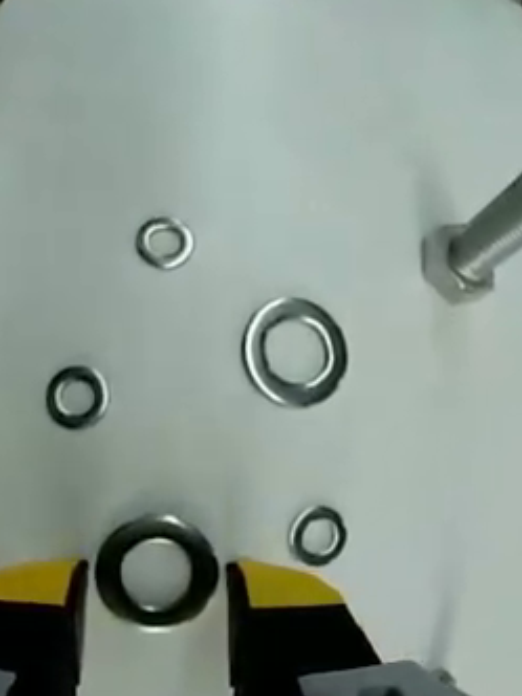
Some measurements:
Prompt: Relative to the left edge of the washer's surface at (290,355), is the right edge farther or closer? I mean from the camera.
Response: farther

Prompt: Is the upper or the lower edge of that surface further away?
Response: the upper edge

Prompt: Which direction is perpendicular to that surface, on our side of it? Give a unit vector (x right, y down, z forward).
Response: (0.23, -0.29, -0.93)

